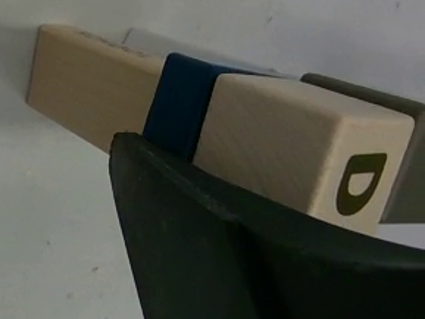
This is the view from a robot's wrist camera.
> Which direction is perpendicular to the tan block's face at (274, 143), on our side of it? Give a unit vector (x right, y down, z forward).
[-0.58, 0.20, -0.79]
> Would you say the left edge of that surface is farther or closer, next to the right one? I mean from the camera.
farther
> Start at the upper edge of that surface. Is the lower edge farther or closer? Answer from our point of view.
farther
